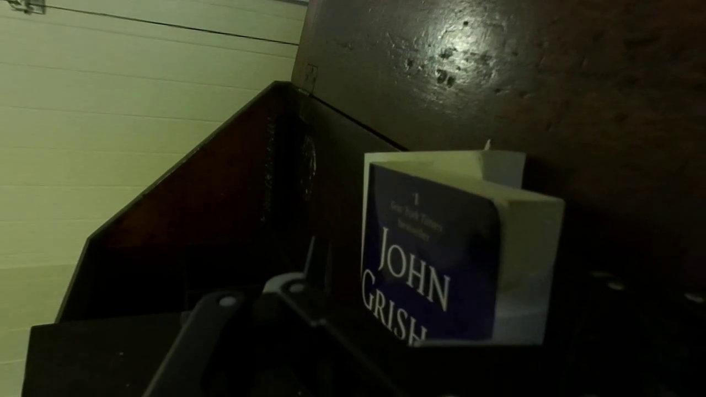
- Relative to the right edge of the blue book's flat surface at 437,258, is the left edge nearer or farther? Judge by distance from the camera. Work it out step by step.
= Normal (right, down, forward): (-0.91, 0.02, -0.41)
Result: Farther
